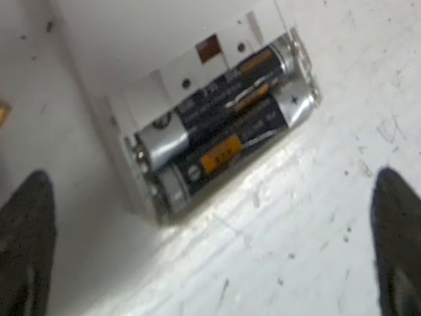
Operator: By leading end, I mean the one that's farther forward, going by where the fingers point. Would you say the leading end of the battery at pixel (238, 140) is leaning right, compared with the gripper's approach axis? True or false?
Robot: true
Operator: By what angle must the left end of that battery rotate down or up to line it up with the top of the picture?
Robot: turn it up by 36°
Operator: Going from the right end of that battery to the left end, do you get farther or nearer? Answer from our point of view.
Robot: nearer
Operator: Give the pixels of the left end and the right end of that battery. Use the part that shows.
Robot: (162, 195) and (311, 88)
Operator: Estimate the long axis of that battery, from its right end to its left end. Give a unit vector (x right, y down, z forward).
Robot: x=-0.82, y=0.50, z=-0.28
